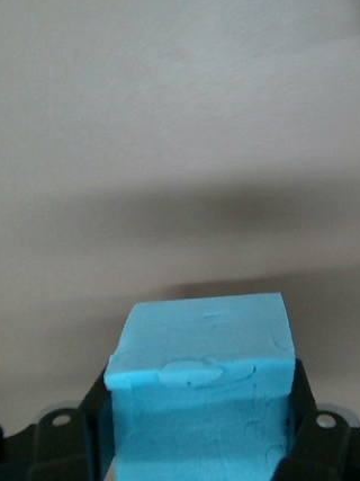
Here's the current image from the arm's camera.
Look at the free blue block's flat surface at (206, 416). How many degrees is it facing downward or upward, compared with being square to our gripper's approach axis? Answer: Downward by 4 degrees
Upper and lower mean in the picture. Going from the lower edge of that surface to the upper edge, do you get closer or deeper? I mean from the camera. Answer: Closer
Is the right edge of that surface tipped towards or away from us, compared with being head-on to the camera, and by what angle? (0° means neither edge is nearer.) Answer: Towards us by 1 degree
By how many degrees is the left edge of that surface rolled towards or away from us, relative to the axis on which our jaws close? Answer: Towards us by 2 degrees
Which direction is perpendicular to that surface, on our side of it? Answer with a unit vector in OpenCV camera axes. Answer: x=-0.09, y=0.20, z=-0.98
